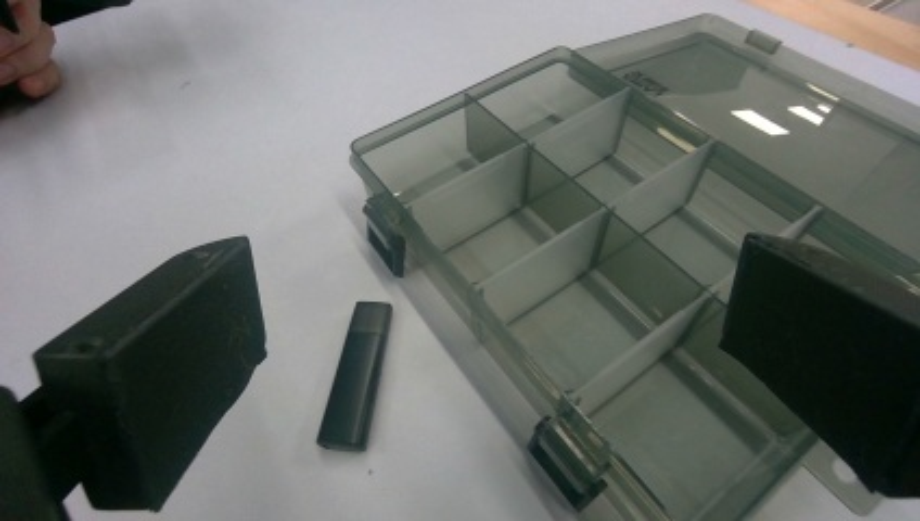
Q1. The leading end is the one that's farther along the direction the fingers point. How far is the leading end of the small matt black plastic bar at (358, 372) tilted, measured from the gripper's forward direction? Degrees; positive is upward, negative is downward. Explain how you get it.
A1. Ends: upper (375, 301); lower (340, 450)
Axis, lower to upper (right, down, forward): [0.10, -0.80, 0.59]
Fingers: [-0.01, -0.31, 0.95]
Result: 36

